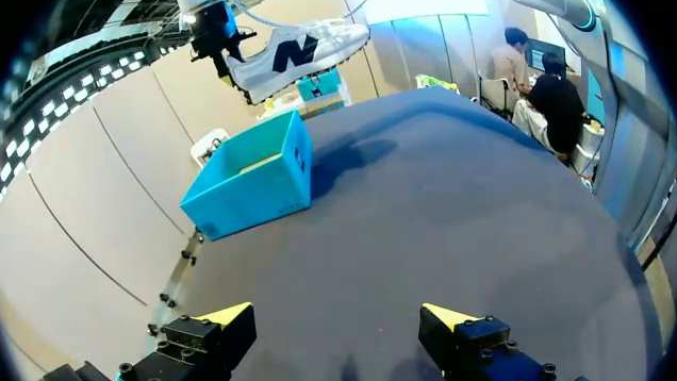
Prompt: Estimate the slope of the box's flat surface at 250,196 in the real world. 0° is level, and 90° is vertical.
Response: 89 degrees.

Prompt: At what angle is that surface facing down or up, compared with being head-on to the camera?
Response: 38 degrees down.

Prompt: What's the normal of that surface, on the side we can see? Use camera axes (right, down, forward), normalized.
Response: (0.11, 0.59, -0.80)

